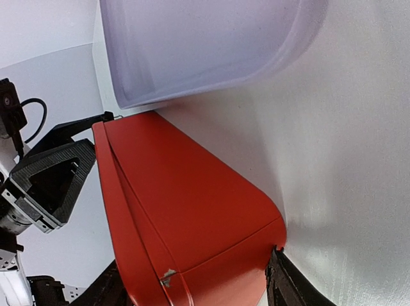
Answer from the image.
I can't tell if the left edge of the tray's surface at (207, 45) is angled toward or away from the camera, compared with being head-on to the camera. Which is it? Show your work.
Normal (right, down, forward): (-0.84, 0.26, -0.49)
Result: away from the camera

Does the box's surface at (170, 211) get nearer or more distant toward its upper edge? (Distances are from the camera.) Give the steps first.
Normal (right, down, forward): (0.02, -0.84, -0.55)
Result: more distant

